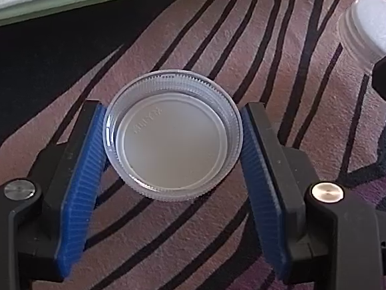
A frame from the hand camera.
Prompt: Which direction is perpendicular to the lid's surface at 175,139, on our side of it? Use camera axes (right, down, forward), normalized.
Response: [0.07, -0.13, -0.99]

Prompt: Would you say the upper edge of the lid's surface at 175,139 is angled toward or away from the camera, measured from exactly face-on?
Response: Away from the camera.

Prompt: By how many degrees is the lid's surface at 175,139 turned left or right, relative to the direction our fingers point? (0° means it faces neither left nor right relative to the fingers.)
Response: 0°.

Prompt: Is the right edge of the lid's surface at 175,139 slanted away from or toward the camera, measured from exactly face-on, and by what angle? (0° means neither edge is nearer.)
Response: 2° away from the camera.

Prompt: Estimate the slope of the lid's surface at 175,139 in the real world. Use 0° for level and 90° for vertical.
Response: 17°.

